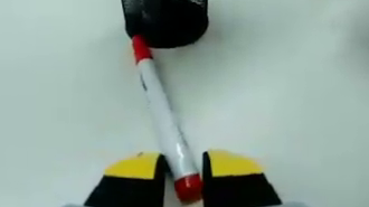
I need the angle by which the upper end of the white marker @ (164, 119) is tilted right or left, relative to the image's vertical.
20° left
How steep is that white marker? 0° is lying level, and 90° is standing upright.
1°
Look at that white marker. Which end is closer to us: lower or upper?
the lower end
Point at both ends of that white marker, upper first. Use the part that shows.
(136, 35) and (197, 200)
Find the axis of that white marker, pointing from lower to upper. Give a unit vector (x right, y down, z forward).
[-0.34, -0.77, 0.54]
